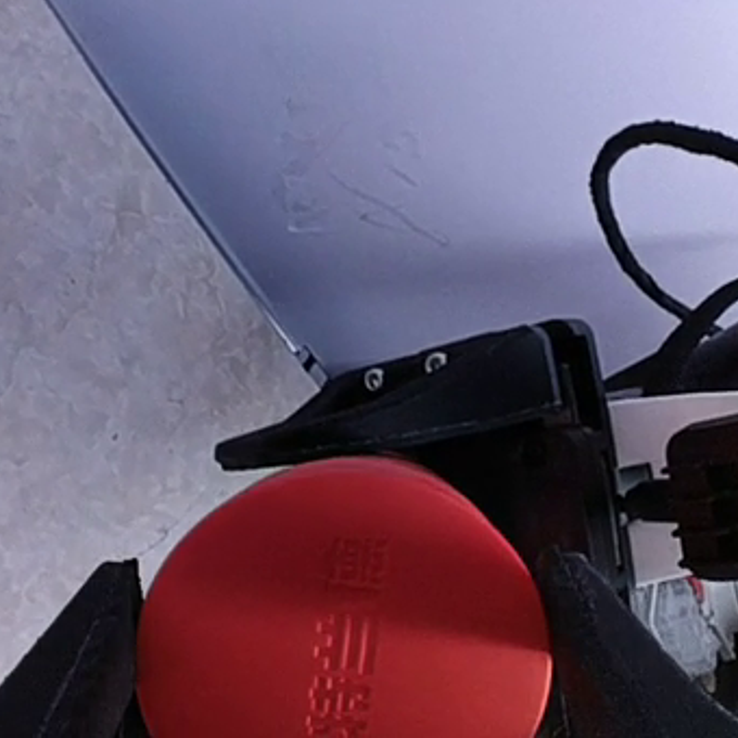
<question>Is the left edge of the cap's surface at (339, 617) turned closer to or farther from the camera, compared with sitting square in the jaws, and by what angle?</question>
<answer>0°</answer>
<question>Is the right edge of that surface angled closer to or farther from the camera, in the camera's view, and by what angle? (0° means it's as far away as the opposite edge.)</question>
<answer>0°</answer>
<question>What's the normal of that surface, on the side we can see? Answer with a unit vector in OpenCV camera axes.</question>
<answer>(0.04, -0.20, -0.98)</answer>
